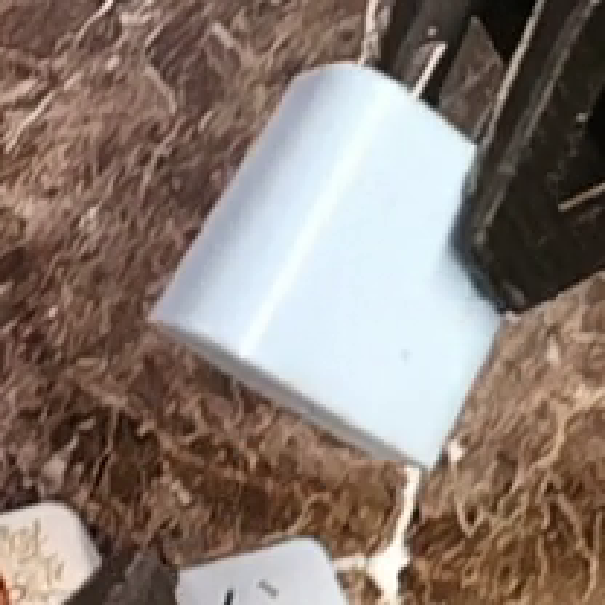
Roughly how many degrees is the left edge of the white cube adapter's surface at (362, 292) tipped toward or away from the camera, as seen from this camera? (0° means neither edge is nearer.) 29 deg toward the camera
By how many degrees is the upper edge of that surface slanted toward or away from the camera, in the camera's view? 5 deg toward the camera
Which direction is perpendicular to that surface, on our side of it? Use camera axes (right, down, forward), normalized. x=0.44, y=0.08, z=-0.90
